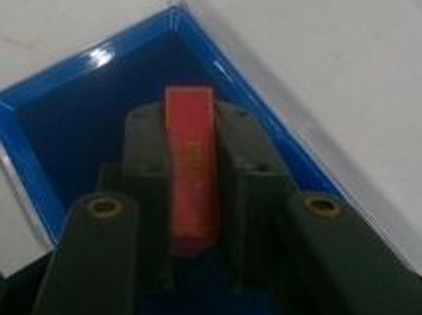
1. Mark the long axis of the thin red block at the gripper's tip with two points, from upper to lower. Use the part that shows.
(188, 85) and (198, 256)
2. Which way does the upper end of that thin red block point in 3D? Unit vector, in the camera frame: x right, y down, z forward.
(-0.07, -0.93, 0.35)
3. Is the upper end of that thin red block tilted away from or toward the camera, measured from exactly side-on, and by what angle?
20 degrees away
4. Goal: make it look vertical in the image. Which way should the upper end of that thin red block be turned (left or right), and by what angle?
turn it 4 degrees right
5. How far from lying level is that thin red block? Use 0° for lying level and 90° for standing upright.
0 degrees
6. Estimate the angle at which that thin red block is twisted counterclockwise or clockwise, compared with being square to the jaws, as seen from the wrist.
1 degree counterclockwise
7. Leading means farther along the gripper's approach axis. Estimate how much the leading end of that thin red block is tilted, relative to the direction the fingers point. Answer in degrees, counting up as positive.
46
